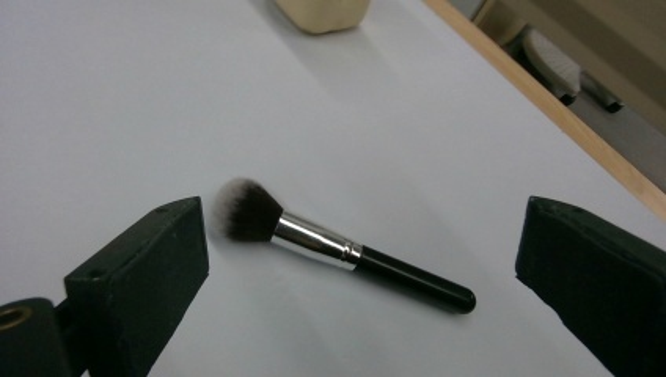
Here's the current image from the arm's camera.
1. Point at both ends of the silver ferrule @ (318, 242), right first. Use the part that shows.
(359, 258) and (276, 226)
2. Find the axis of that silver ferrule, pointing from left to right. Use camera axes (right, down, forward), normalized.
(0.92, 0.38, 0.09)
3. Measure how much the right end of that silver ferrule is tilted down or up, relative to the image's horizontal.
Down by 21°
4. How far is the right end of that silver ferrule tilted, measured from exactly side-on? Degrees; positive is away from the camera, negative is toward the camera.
7
